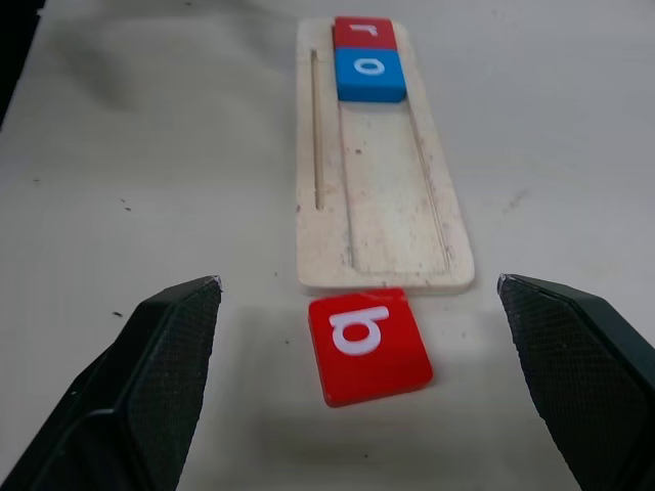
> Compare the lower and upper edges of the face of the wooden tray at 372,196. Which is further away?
The upper edge.
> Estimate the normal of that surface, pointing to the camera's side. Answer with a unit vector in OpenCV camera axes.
[0.06, -0.56, -0.83]
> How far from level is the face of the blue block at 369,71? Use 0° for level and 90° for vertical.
1 degree.
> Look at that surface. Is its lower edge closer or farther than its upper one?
Closer.
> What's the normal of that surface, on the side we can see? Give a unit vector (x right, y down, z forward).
[0.07, -0.57, -0.82]
